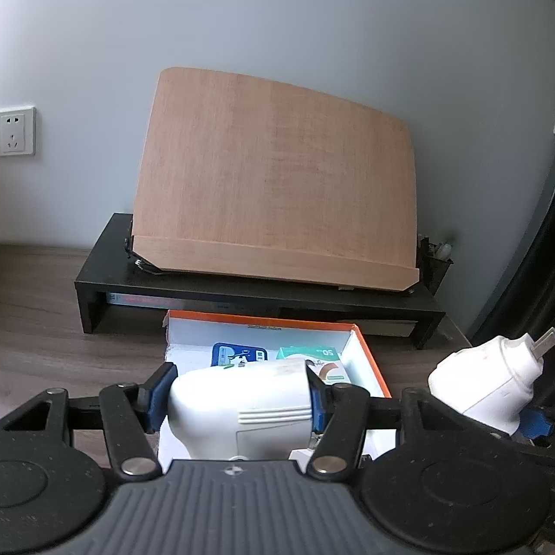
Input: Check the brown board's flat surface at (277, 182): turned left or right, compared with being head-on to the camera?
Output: Right.
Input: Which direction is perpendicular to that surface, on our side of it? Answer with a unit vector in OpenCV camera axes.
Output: x=0.28, y=-0.01, z=-0.96
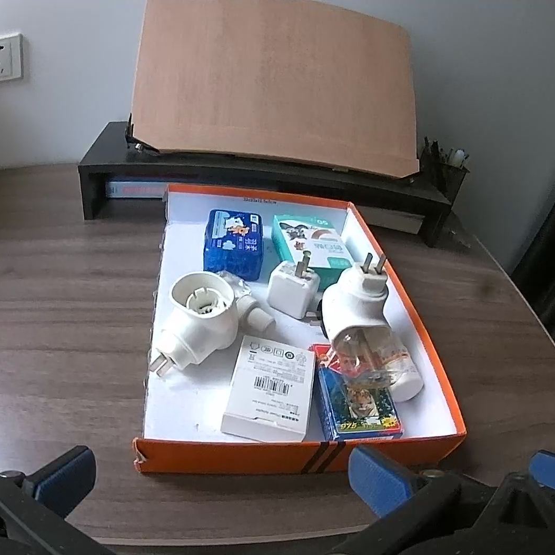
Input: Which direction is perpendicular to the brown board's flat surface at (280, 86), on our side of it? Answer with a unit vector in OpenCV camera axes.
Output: x=0.23, y=0.07, z=-0.97
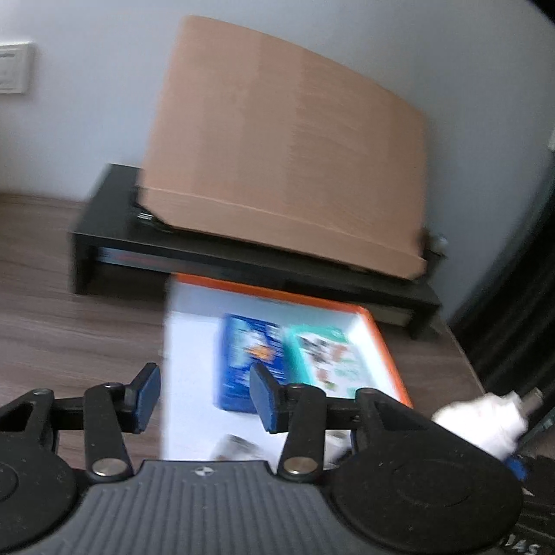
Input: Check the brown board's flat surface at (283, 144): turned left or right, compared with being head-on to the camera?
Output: Right.
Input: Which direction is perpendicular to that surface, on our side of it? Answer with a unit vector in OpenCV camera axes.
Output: x=0.39, y=0.10, z=-0.92
